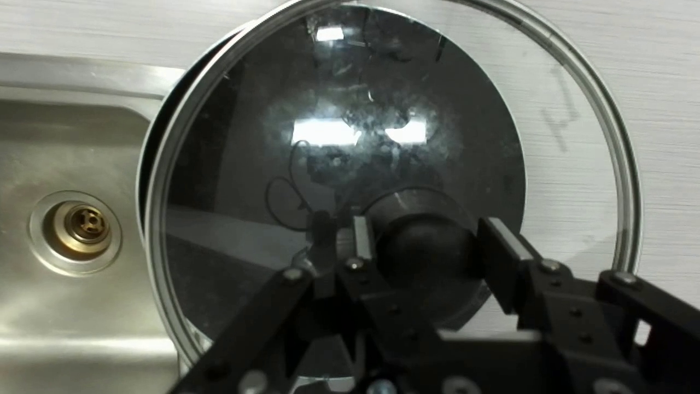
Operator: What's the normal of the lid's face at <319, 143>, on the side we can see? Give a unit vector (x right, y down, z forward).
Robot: x=0.07, y=0.11, z=-0.99
